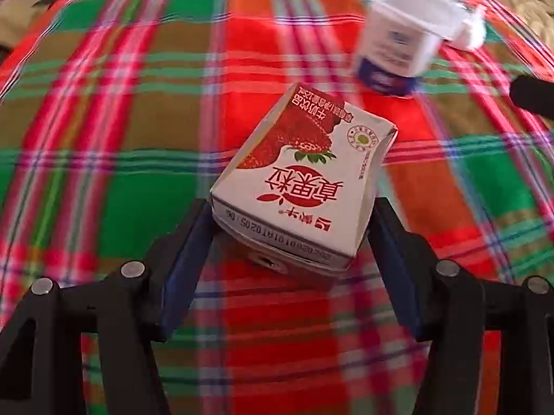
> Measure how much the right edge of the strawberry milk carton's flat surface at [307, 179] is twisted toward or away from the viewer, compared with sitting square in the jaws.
9 degrees away from the viewer
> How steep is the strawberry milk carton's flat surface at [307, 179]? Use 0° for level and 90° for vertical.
6 degrees
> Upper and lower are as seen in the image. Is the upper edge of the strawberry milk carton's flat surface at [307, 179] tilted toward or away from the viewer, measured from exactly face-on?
away from the viewer
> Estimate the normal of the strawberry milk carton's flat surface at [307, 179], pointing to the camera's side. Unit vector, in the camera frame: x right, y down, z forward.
x=0.14, y=-0.54, z=-0.83
